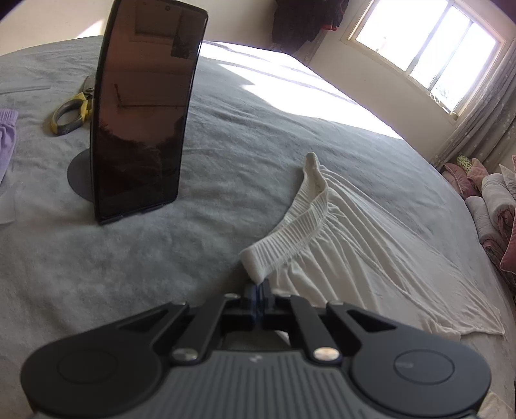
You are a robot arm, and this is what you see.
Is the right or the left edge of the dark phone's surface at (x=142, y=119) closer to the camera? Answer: Left
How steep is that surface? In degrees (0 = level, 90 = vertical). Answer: 70°
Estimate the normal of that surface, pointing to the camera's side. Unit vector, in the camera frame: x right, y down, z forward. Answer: [0.76, 0.41, -0.50]
